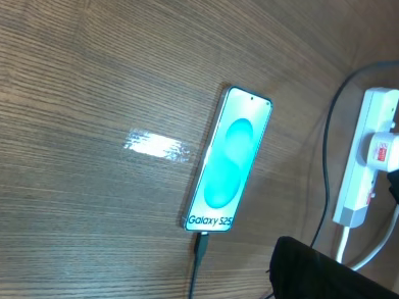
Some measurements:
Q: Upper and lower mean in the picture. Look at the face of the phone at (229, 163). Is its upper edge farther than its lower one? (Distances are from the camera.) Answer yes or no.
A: no
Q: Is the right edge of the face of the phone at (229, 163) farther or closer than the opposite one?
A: farther
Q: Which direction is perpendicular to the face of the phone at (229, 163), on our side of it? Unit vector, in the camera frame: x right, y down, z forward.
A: (0.66, 0.28, -0.69)
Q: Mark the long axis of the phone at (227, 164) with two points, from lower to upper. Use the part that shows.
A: (203, 236) and (251, 90)
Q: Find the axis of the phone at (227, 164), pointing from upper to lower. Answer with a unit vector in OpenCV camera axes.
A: (-0.30, 0.95, 0.09)
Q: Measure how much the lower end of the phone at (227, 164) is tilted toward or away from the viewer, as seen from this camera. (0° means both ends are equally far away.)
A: away from the viewer by 7°
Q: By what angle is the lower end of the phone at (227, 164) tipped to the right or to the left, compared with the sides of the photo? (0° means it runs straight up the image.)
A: to the left by 18°
